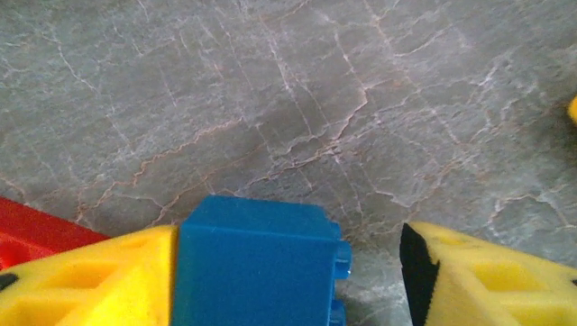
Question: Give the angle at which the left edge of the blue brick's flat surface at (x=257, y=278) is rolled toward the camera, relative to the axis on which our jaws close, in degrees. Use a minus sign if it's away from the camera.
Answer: 2

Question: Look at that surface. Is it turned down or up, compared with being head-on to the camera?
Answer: Down.

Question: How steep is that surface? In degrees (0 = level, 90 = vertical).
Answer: 1 degree.

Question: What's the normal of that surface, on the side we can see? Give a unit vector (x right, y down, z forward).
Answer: [0.02, 0.15, -0.99]

